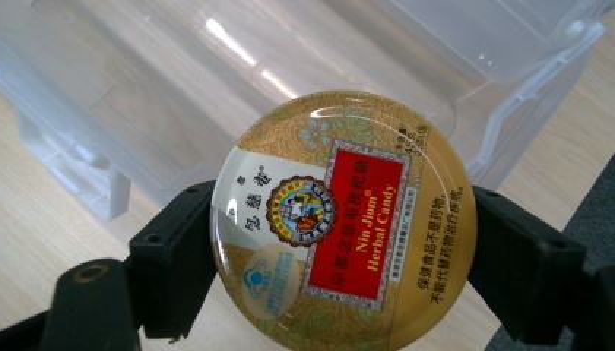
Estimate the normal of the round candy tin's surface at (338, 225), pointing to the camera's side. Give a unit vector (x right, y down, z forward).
x=-0.01, y=-0.07, z=-1.00
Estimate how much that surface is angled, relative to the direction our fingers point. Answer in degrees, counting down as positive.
-22
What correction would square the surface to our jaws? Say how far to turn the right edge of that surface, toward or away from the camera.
turn it 1° away from the camera
